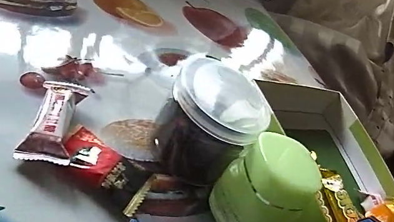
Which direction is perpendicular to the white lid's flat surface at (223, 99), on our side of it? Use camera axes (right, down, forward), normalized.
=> (0.45, -0.66, -0.60)
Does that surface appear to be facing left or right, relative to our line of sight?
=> right
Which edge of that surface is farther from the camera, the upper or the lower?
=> upper
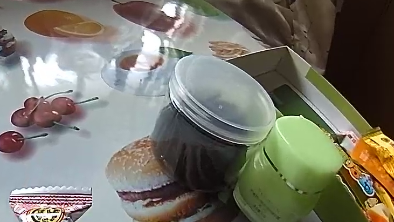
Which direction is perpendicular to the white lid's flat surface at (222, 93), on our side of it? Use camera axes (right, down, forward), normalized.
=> (0.38, -0.72, -0.59)
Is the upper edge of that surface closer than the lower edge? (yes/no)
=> no
